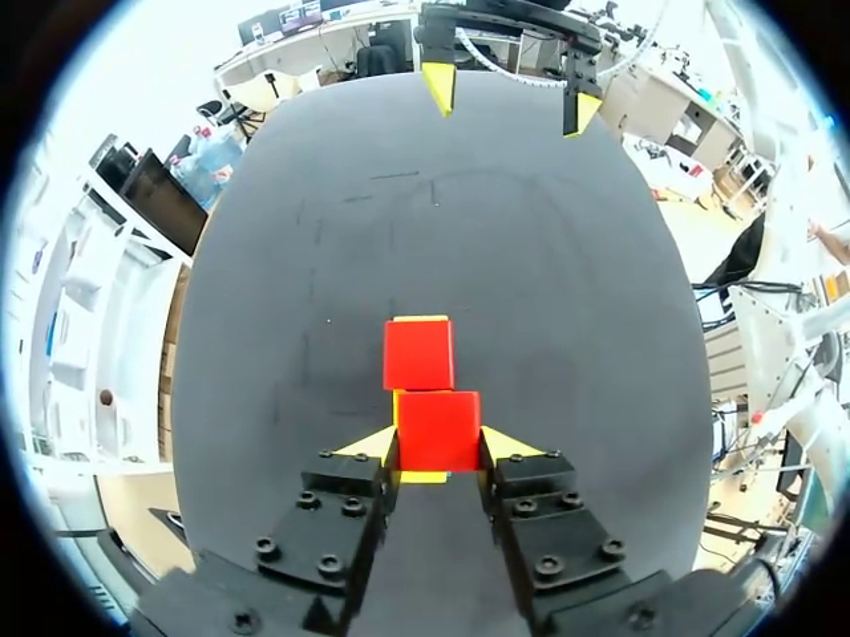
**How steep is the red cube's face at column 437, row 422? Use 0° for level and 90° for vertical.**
27°

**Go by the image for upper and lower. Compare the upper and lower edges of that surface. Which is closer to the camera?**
The lower edge

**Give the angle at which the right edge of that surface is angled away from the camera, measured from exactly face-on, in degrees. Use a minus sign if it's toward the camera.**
-5

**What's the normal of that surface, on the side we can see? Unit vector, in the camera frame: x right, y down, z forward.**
x=-0.11, y=-0.71, z=-0.70

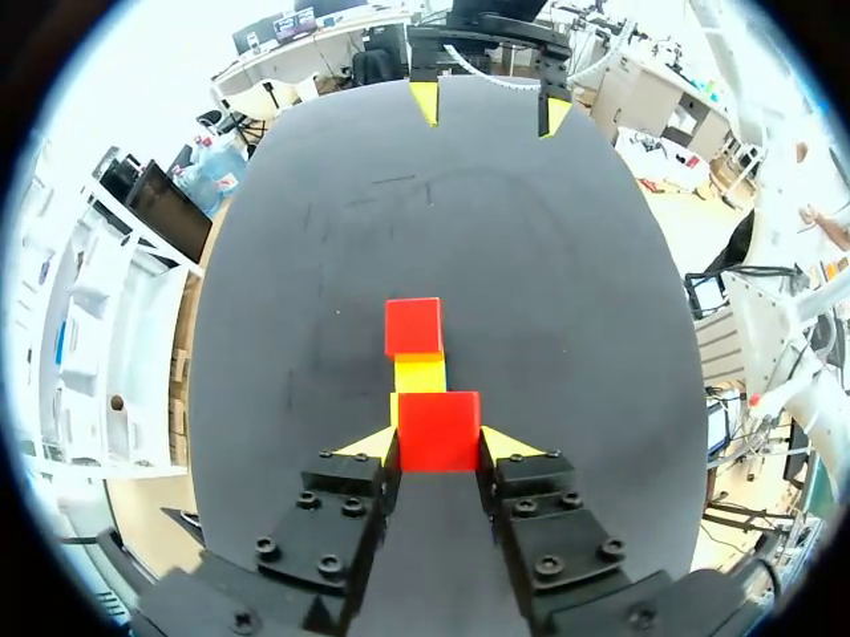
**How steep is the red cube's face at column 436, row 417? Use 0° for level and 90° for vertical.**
19°

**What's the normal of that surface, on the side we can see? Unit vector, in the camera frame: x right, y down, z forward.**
x=-0.05, y=-0.60, z=-0.80

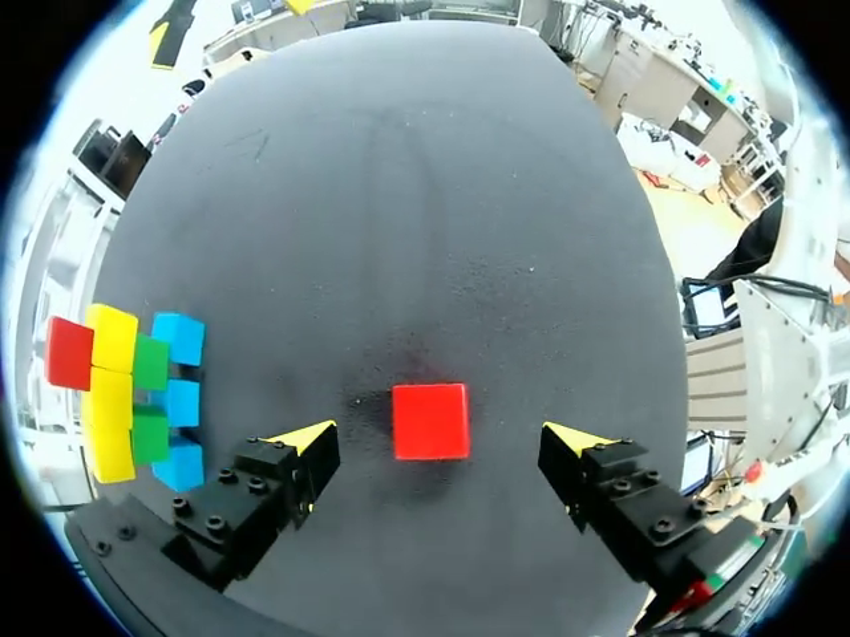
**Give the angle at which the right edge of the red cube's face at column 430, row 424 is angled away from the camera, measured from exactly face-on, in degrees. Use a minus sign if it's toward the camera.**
-1

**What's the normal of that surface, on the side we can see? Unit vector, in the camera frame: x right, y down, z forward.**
x=-0.04, y=-0.27, z=-0.96

